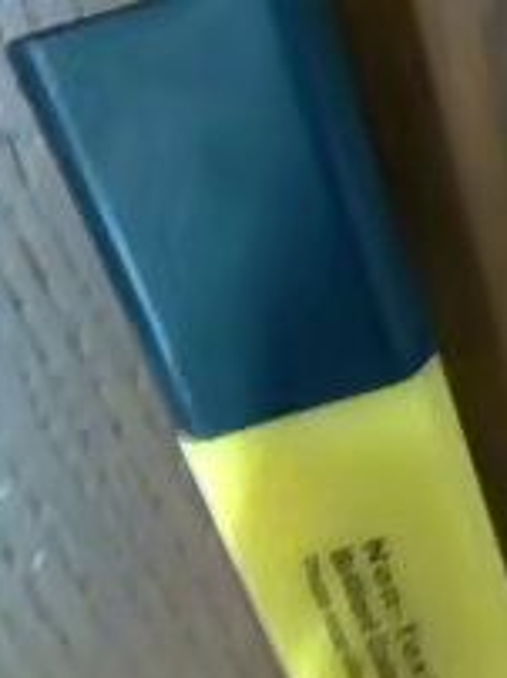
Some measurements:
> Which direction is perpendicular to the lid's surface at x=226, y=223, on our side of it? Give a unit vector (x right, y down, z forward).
x=-0.06, y=0.27, z=-0.96
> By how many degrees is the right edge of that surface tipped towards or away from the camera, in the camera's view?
Towards the camera by 5°
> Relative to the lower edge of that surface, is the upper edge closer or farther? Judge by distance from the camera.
Closer
